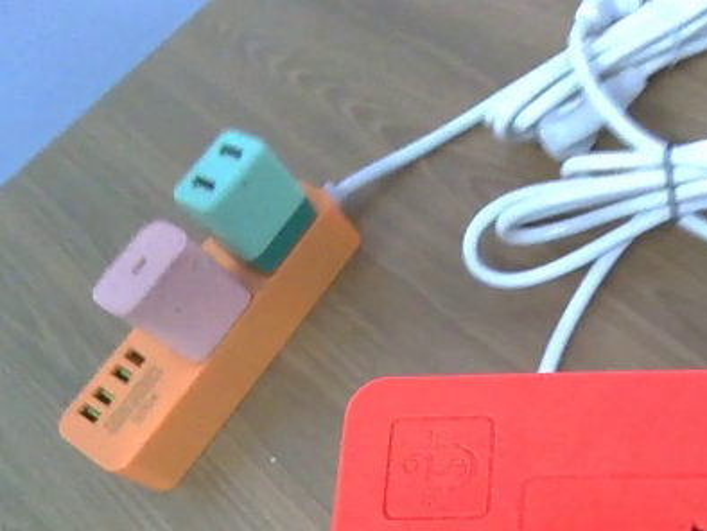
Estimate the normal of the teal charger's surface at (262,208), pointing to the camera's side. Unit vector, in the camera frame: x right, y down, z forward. [0.68, 0.33, -0.65]
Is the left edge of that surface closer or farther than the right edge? Closer.
